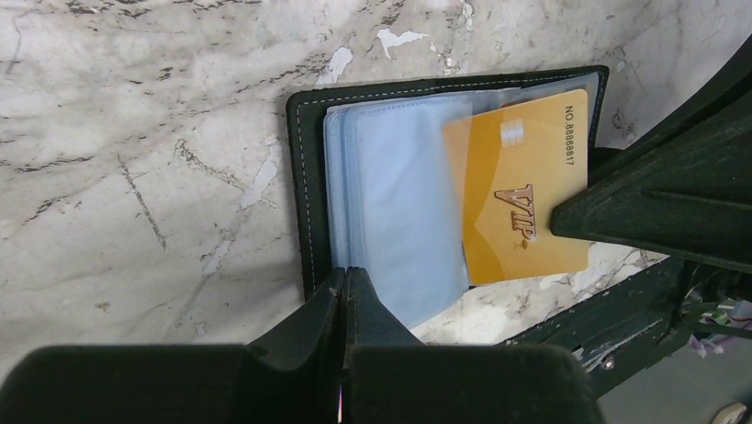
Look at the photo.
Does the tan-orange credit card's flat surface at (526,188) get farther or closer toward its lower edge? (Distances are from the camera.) farther
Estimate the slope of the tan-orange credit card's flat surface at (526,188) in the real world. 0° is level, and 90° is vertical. 34°
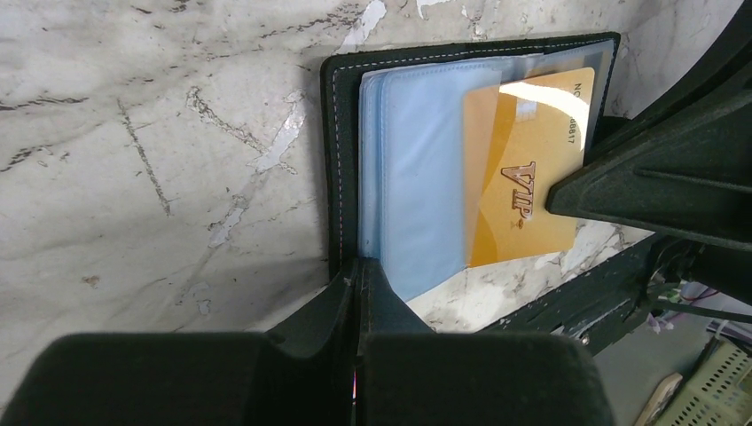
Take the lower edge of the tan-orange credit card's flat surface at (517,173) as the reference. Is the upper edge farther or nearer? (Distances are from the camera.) nearer
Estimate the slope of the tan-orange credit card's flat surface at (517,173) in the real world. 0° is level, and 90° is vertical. 22°
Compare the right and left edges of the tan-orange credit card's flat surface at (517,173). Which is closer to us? left
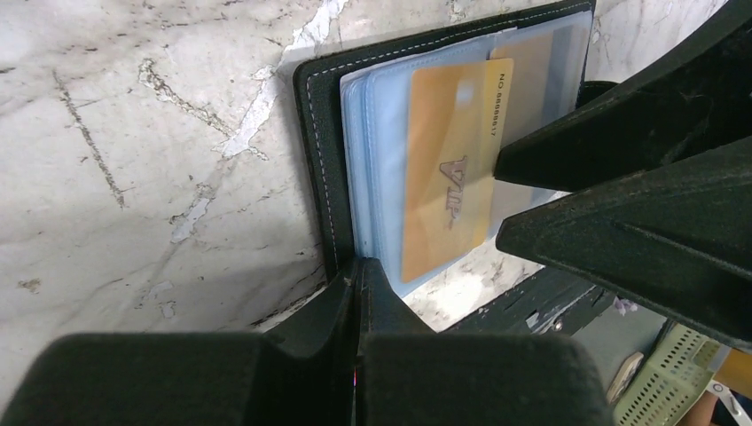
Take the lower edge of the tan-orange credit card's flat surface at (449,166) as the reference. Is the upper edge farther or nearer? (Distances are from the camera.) nearer
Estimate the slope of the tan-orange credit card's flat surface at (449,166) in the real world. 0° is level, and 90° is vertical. 1°
